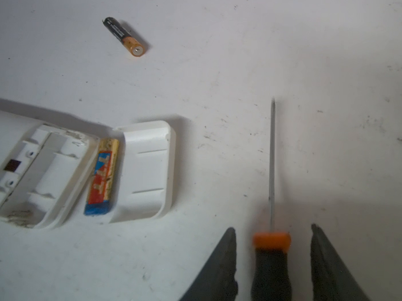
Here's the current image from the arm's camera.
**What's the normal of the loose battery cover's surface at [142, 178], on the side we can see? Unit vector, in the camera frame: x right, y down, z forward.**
[-0.39, -0.24, -0.89]

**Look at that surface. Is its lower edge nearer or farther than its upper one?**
nearer

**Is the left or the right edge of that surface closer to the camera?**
right

